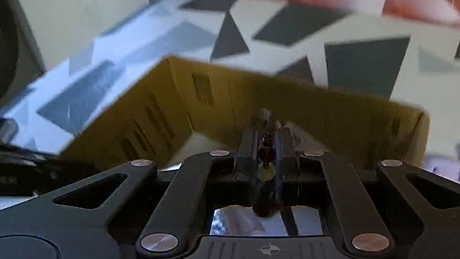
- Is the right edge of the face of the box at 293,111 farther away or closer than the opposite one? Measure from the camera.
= closer
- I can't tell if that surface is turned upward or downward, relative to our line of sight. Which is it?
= downward
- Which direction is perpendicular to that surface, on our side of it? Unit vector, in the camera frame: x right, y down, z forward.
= [-0.59, 0.55, -0.59]
